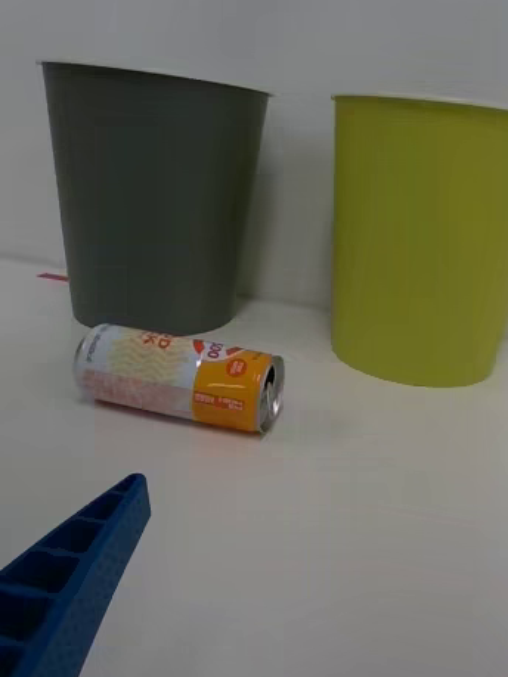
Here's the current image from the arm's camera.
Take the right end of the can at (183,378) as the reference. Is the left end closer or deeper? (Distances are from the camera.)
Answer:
deeper
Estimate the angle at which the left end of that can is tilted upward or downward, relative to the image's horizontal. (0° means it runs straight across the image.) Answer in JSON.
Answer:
{"direction": "up", "degrees": 11}
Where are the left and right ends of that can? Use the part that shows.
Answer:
(74,357) and (283,398)
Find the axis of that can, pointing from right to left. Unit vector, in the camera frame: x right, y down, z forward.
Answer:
[-0.93, -0.17, 0.31]
